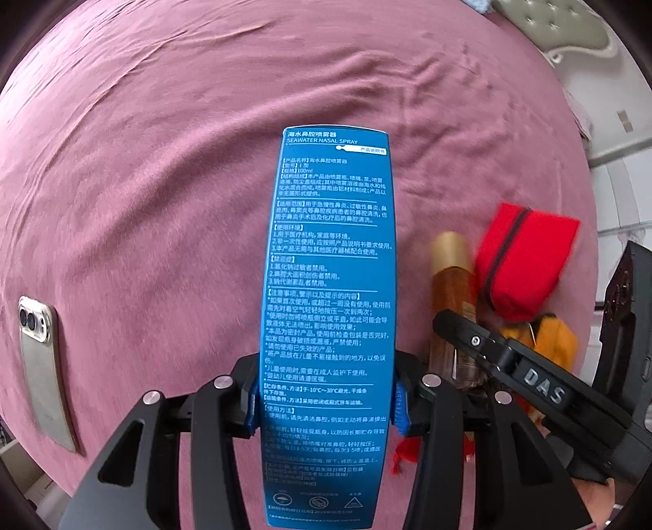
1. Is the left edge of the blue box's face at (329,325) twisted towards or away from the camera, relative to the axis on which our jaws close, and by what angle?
0 degrees
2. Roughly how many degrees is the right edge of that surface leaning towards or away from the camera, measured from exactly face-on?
Away by 1 degree
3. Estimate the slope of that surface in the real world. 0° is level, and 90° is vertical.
15 degrees
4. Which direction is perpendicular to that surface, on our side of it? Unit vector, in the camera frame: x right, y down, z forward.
[0.01, -0.20, -0.98]
